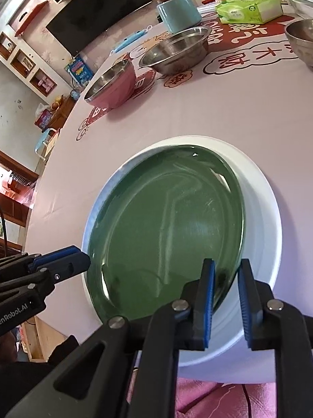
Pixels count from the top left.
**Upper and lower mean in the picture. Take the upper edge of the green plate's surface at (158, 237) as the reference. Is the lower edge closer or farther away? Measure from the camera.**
Closer.

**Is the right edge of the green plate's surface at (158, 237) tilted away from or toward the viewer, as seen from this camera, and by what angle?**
Toward by 42 degrees.

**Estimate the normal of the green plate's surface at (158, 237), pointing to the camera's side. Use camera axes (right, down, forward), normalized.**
x=-0.66, y=-0.33, z=-0.68

